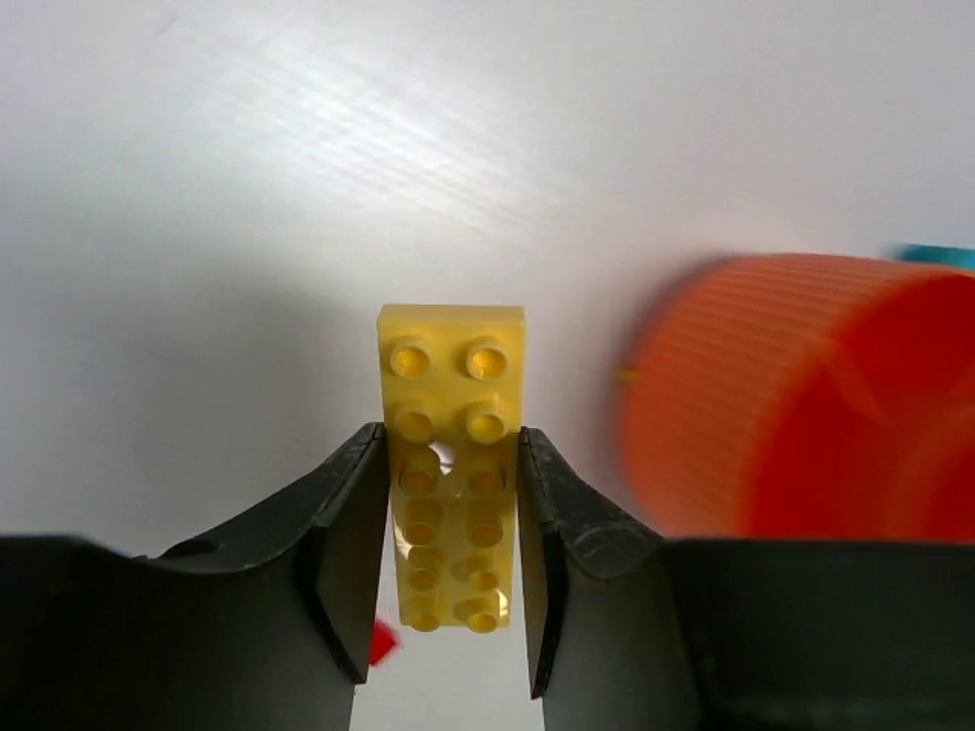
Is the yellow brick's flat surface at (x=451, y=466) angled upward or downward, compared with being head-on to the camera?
down
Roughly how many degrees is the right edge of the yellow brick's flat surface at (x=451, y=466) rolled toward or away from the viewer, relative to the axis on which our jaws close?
away by 2°
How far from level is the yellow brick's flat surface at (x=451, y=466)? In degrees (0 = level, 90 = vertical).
19°
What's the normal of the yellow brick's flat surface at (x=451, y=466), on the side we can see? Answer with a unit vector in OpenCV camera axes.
[0.05, 0.40, -0.91]
